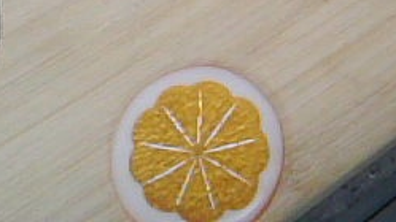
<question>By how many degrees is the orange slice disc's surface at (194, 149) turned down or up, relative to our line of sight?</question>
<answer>16° up.</answer>
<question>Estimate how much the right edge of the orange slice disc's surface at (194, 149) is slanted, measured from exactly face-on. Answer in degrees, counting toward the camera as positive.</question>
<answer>5</answer>
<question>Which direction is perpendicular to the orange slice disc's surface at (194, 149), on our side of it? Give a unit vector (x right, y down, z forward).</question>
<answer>x=-0.08, y=-0.31, z=-0.95</answer>
